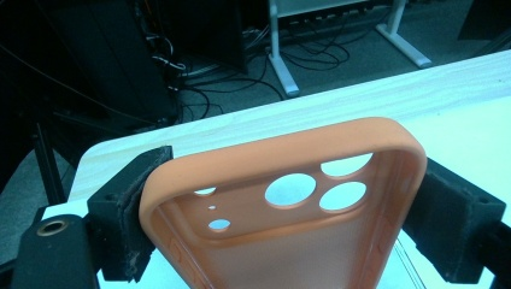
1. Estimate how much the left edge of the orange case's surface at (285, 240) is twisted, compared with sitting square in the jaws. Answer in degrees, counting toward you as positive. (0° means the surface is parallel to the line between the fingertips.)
6
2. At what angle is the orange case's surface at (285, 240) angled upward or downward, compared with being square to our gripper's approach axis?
downward by 17 deg
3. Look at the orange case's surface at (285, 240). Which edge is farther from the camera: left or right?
the right edge
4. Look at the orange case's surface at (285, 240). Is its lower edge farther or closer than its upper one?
farther
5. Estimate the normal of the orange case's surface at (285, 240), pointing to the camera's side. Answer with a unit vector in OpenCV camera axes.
x=0.11, y=0.57, z=-0.82
